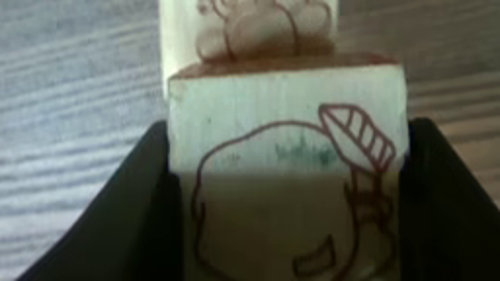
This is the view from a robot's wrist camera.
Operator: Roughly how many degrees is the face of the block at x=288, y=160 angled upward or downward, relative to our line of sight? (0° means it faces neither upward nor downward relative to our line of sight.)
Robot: 17 degrees downward
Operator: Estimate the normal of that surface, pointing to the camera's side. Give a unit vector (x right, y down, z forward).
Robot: (-0.01, 0.26, -0.97)
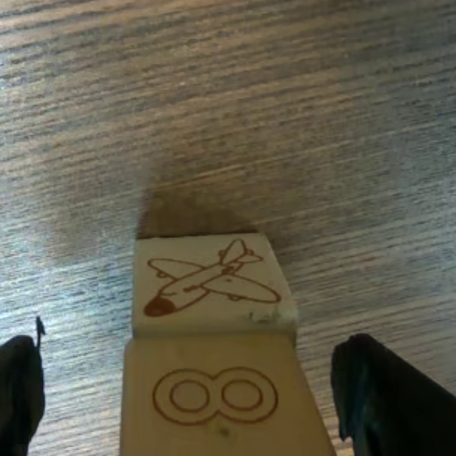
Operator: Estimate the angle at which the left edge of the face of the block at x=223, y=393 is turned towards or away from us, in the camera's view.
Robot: 3 degrees towards us
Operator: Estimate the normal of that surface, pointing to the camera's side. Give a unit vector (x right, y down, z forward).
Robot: (0.04, -0.86, -0.51)
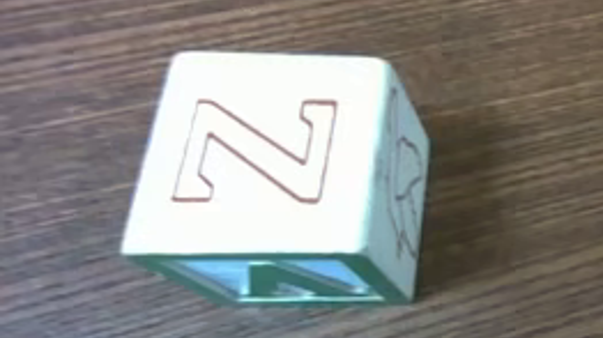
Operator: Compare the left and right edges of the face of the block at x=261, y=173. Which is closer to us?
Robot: The right edge
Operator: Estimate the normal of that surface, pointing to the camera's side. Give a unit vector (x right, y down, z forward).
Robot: (-0.35, -0.39, -0.85)
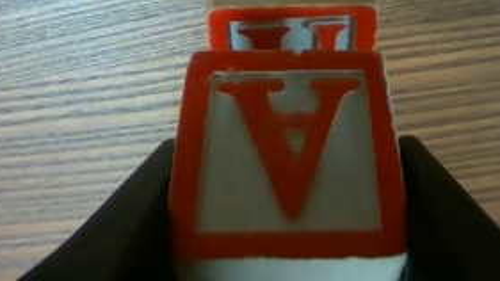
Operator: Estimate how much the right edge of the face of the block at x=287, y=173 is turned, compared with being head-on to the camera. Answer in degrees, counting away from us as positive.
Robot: 0
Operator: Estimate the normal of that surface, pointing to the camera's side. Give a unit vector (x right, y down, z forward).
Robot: (-0.06, -0.36, -0.93)
